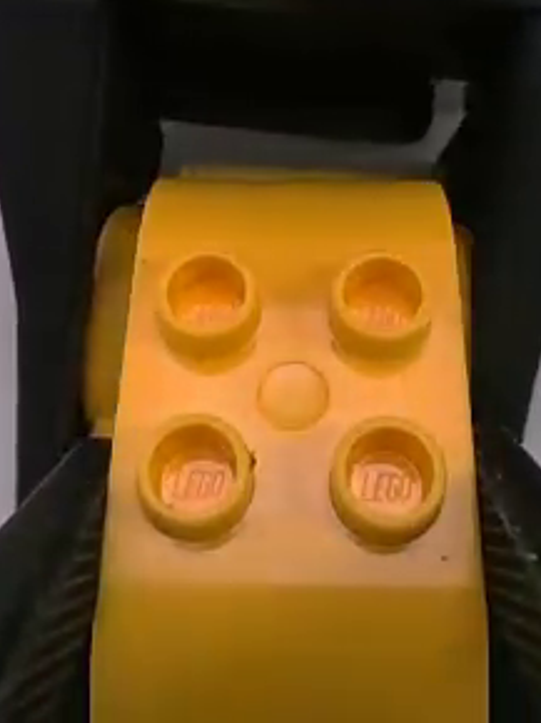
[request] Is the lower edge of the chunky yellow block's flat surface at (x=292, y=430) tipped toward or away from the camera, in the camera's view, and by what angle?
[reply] 18 degrees toward the camera
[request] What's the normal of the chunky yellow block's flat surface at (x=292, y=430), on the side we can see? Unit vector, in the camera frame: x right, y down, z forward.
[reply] x=-0.01, y=-0.38, z=-0.93
